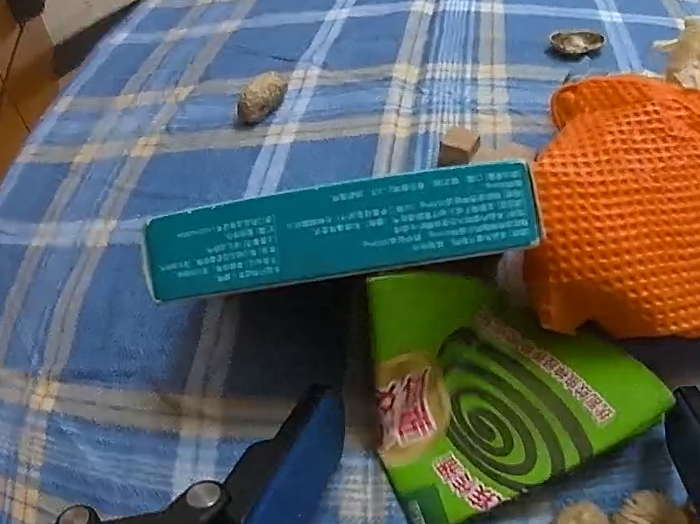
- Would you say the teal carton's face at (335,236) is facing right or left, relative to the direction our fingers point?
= right
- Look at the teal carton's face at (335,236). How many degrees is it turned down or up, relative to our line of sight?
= up by 3 degrees
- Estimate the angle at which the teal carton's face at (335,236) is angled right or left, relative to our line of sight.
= left by 8 degrees
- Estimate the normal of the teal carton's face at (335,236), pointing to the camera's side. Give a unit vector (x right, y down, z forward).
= [-0.11, 0.00, -0.99]
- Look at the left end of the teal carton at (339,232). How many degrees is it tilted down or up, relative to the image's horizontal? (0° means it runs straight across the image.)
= down by 10 degrees
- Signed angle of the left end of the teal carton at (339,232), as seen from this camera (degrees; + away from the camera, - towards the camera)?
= 8
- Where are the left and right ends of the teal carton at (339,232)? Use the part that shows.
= (143,268) and (538,201)
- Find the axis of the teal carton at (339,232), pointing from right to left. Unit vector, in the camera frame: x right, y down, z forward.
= [-0.98, 0.16, 0.11]
